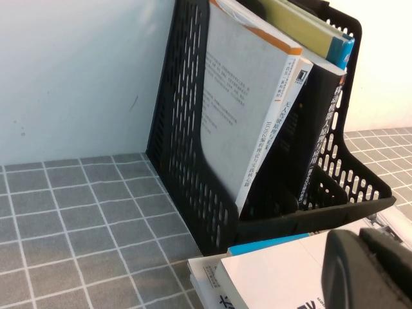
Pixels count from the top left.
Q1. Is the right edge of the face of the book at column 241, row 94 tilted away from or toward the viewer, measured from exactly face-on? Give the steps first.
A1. Normal (right, down, forward): x=-0.86, y=0.10, z=-0.51
Result: Toward the viewer.

